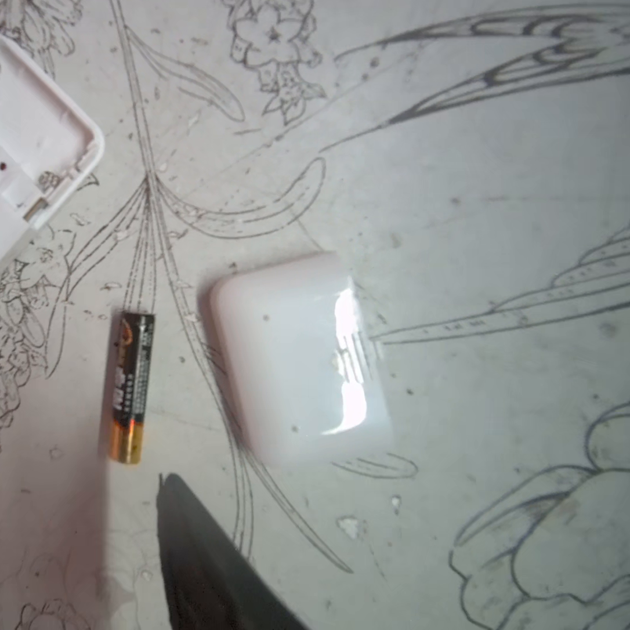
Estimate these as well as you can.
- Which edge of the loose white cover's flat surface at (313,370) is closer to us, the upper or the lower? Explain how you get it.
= Normal (right, down, forward): [0.36, 0.07, -0.93]
Result: Upper
